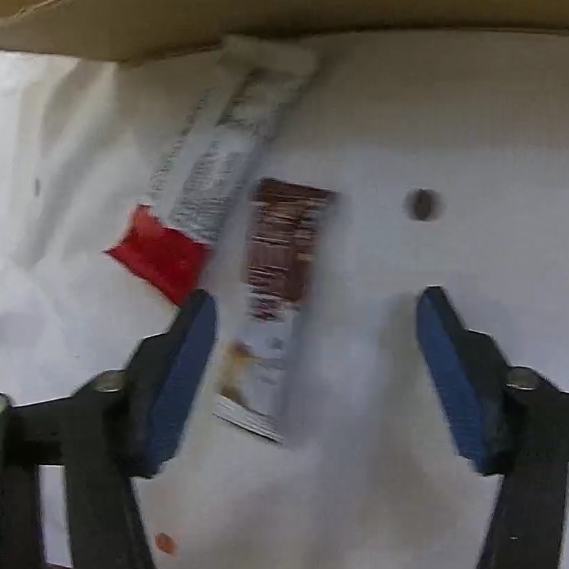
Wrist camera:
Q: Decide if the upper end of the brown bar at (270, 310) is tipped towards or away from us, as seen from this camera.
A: towards us
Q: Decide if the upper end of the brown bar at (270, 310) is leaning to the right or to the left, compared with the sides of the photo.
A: to the right
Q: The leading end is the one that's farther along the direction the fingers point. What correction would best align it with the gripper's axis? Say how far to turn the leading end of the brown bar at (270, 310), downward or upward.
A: turn it downward by 71°
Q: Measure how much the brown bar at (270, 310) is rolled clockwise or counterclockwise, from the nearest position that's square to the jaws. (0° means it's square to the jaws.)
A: clockwise by 13°
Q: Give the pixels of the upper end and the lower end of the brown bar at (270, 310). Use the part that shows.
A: (297, 183) and (244, 435)
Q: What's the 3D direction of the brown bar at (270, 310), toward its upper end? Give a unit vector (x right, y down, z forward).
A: x=0.21, y=-0.96, z=-0.16
